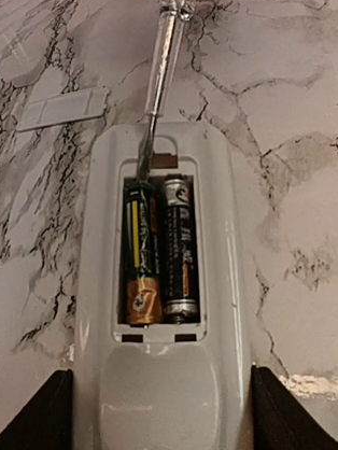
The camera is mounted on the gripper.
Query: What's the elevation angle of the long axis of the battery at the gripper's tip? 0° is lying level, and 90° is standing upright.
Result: 4°
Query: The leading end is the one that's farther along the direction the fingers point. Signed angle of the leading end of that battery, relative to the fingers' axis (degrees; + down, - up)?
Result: -37
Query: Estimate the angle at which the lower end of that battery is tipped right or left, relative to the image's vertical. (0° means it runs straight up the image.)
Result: right by 2°
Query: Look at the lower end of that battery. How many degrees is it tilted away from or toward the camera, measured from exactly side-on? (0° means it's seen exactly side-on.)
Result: toward the camera by 22°
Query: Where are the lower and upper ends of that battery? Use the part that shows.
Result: x=183, y=322 and x=177, y=174
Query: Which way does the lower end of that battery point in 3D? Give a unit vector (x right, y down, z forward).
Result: (0.02, 0.91, -0.42)
